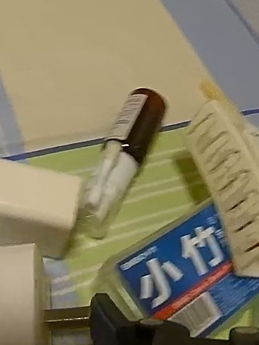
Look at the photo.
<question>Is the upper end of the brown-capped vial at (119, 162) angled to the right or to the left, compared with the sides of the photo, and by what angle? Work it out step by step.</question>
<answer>Ends: upper (149, 88); lower (88, 235)
Result: right by 23 deg</answer>
